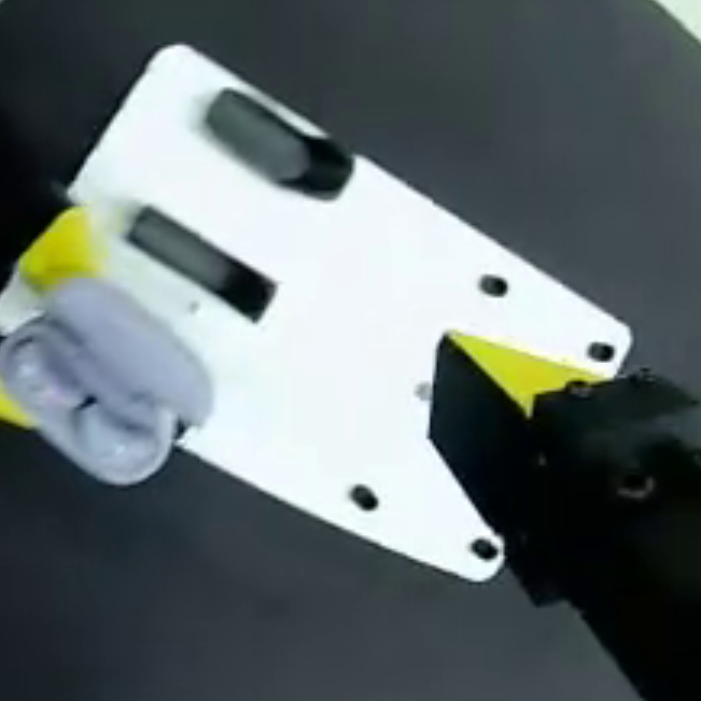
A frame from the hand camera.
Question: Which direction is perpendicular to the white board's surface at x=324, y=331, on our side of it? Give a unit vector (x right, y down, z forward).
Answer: (0.24, 0.16, -0.96)

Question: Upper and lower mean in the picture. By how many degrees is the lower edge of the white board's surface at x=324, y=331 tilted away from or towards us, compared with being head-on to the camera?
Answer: 8° away from us.

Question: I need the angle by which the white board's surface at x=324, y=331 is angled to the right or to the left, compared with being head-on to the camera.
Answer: 12° to the right.

